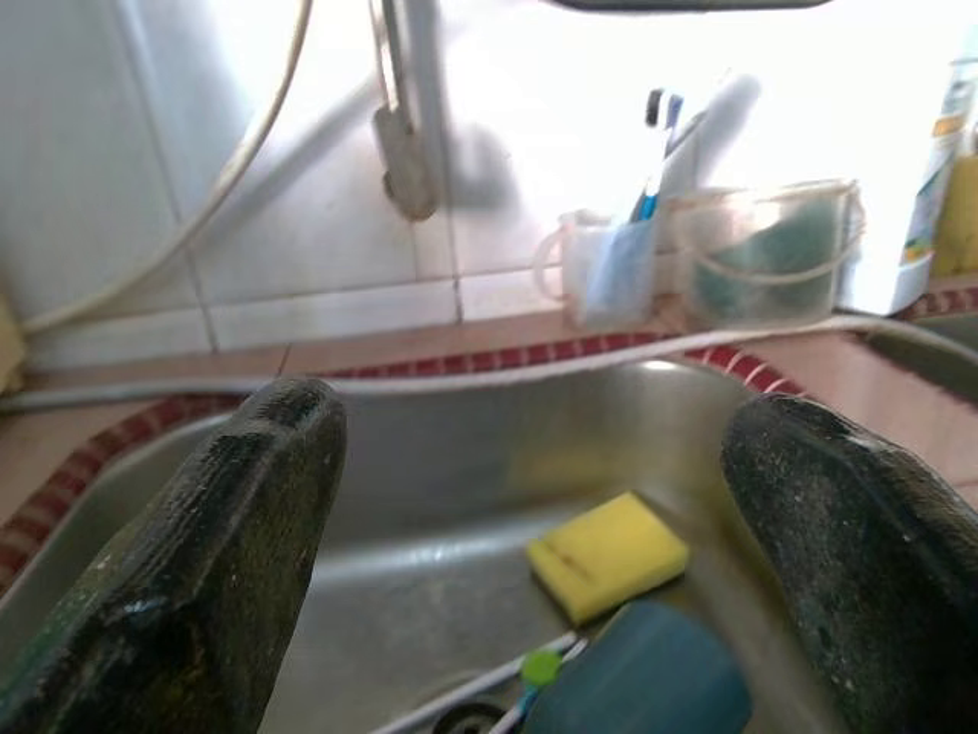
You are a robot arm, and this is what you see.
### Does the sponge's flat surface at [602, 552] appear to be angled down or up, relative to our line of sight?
up

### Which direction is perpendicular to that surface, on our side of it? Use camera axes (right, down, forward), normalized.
x=-0.10, y=-0.78, z=-0.61

